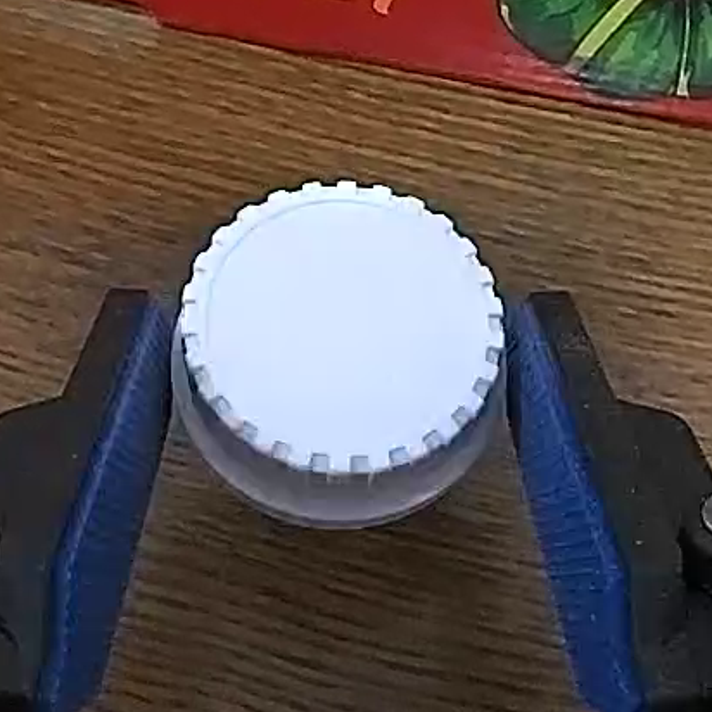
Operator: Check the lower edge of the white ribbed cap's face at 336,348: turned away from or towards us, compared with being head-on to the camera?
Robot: towards
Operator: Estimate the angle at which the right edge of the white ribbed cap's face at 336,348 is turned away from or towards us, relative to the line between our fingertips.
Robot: away by 3 degrees
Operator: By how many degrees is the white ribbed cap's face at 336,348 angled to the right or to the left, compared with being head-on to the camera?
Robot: right by 3 degrees
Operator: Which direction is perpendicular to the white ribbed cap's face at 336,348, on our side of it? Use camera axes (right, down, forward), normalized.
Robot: (0.07, -0.41, -0.91)
